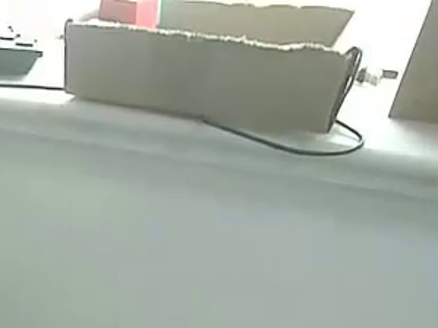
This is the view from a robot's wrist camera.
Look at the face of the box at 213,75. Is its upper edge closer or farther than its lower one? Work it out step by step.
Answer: Normal (right, down, forward): x=-0.28, y=0.48, z=-0.83
Result: Closer
